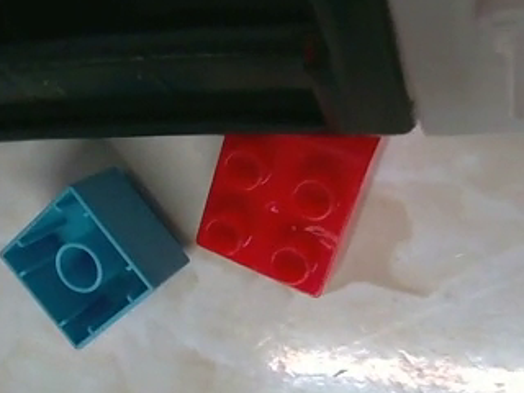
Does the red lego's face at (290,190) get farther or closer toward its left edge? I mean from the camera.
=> farther
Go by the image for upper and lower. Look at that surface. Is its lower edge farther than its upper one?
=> yes
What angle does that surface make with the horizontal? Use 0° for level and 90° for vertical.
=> 3°
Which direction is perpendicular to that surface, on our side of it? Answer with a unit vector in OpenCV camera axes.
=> (-0.39, 0.23, -0.89)
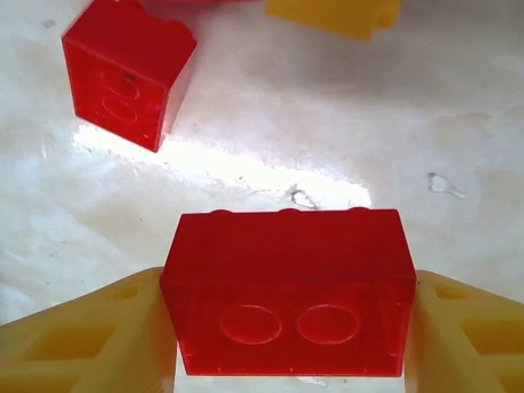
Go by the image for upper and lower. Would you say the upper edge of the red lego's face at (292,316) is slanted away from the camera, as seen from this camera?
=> no
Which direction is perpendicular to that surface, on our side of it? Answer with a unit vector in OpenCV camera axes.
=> (-0.09, 0.60, -0.80)
